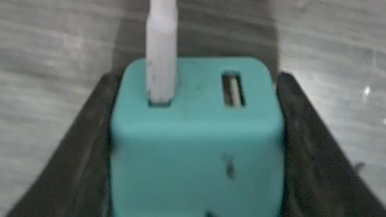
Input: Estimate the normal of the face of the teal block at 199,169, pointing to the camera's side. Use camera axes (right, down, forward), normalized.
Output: (0.04, 0.53, -0.84)
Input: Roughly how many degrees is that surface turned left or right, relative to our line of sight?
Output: 4 degrees right
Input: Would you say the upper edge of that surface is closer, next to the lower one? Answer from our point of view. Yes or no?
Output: Yes
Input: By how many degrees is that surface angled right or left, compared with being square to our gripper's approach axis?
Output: 2 degrees right
